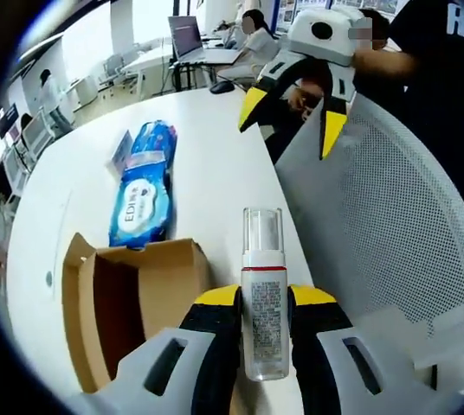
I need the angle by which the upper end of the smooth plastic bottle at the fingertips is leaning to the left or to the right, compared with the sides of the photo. 3 degrees to the left.
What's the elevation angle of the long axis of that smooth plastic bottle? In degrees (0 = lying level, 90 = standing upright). 7 degrees.
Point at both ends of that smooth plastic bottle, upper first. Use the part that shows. (260,207) and (271,381)
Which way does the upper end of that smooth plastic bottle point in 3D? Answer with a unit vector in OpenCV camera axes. x=0.02, y=-0.91, z=0.42
